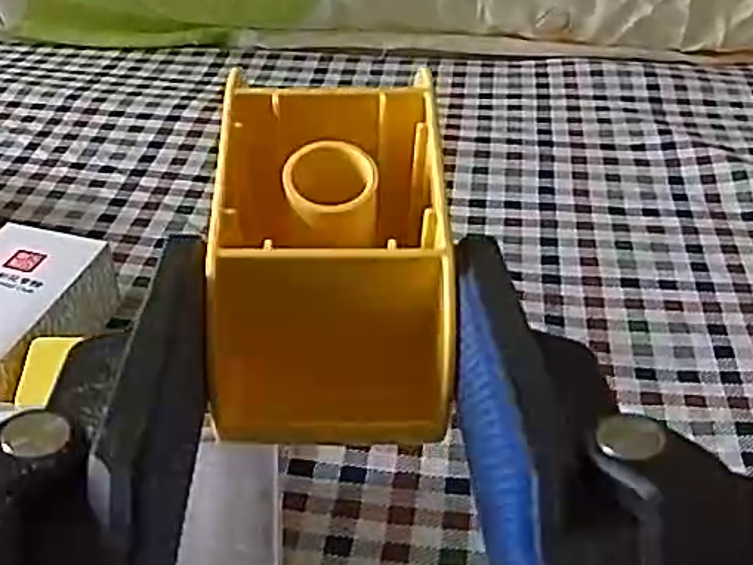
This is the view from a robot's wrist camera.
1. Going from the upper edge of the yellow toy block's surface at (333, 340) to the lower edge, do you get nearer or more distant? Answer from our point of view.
More distant
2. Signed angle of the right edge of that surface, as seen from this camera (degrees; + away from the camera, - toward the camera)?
4
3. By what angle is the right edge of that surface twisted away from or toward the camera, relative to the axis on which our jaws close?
Away by 3 degrees
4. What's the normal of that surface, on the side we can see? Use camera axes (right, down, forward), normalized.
(0.11, 0.43, -0.89)
